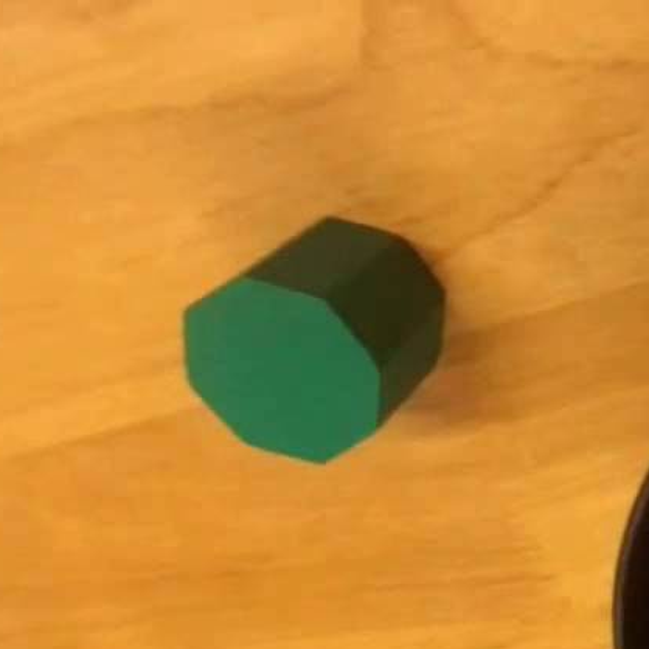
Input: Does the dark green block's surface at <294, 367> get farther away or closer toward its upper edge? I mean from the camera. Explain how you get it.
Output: Normal (right, down, forward): x=-0.42, y=0.38, z=-0.83
Result: Closer.
